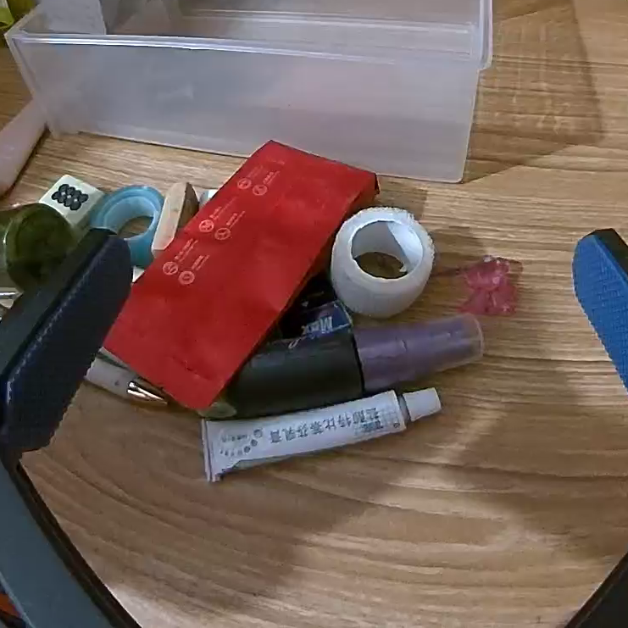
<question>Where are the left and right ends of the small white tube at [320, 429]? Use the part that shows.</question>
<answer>[200, 449] and [439, 398]</answer>
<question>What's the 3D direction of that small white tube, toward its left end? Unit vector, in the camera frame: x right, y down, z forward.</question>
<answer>x=-0.96, y=0.25, z=0.10</answer>
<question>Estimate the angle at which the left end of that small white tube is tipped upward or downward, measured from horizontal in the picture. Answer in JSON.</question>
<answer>{"direction": "down", "degrees": 12}</answer>
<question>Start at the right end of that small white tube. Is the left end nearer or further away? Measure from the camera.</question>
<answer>Further away.</answer>
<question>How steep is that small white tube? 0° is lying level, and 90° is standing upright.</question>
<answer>4°.</answer>
